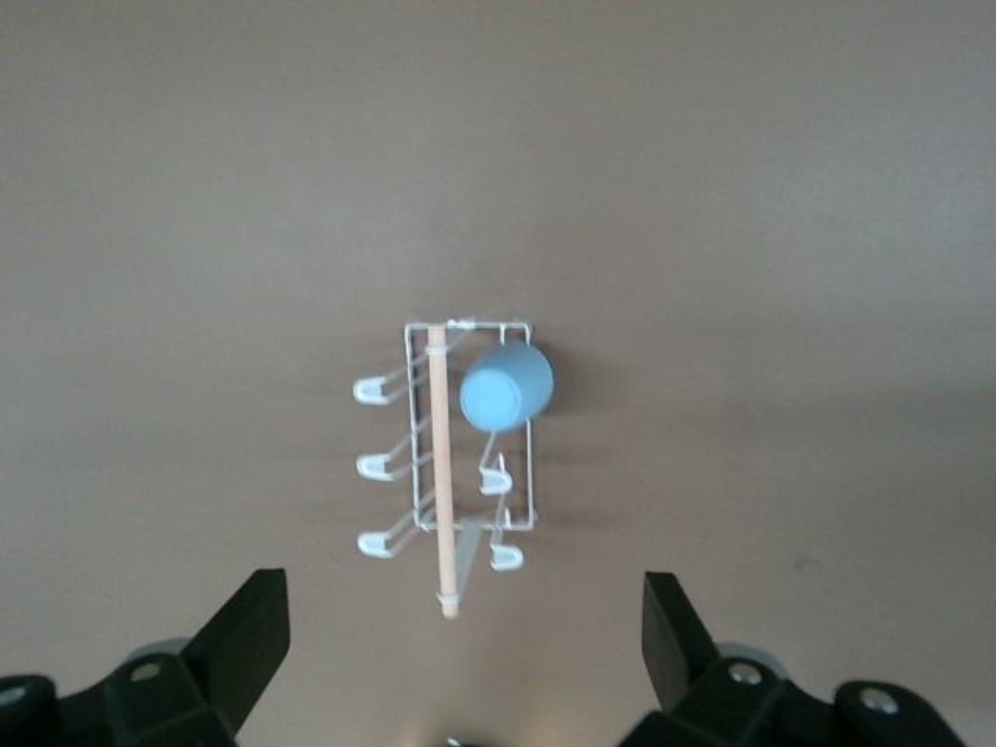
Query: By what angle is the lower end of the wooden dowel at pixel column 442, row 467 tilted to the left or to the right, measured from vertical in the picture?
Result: 3 degrees right
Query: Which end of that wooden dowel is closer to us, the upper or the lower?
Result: upper
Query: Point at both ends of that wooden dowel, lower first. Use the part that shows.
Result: column 449, row 617 and column 436, row 325
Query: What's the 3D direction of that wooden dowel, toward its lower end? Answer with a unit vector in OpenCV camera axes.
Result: x=0.03, y=0.99, z=0.16
